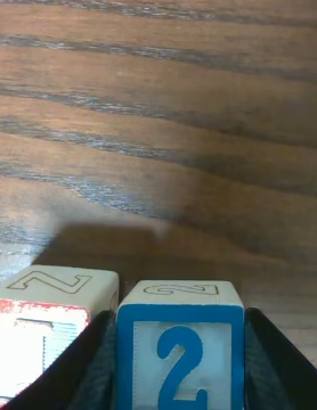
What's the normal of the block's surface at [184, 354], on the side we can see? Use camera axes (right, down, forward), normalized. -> x=-0.05, y=-0.04, z=-1.00
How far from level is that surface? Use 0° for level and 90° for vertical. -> 9°.
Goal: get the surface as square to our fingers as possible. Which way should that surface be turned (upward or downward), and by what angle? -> Turn it down by 27°.
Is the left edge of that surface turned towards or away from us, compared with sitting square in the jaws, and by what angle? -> 0°.
